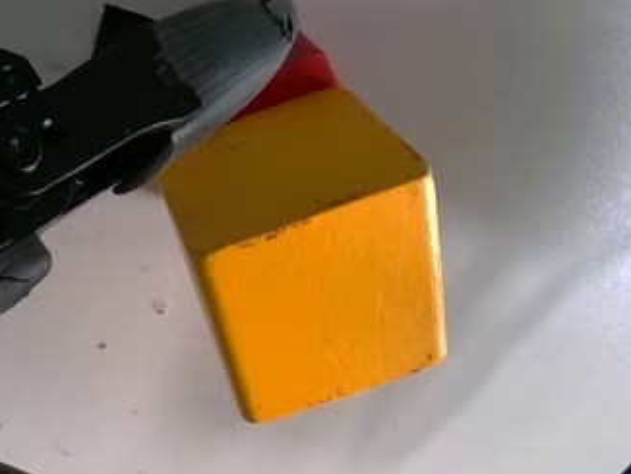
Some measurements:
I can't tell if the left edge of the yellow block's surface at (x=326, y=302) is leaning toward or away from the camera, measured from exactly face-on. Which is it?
toward the camera
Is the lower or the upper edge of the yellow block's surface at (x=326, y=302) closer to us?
the upper edge
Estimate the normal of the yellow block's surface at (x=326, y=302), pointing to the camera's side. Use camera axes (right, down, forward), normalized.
(0.32, 0.46, -0.83)
